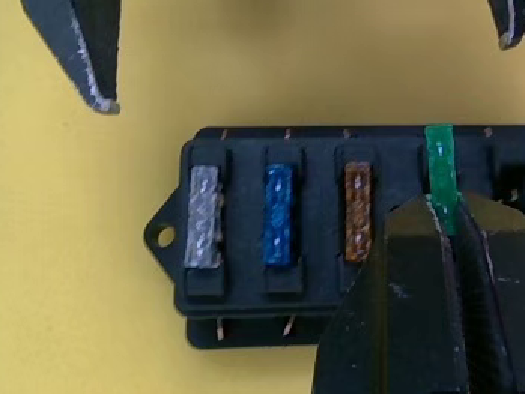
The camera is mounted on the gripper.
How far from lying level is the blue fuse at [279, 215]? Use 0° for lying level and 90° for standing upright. 3 degrees.
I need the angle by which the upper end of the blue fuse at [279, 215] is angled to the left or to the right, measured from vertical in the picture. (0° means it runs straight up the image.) Right by 2 degrees.
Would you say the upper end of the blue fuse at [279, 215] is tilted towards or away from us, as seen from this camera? Away.
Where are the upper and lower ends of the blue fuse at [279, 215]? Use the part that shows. [280, 164] and [277, 266]
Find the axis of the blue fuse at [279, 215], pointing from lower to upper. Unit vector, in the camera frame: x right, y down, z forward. x=0.03, y=-0.97, z=0.25
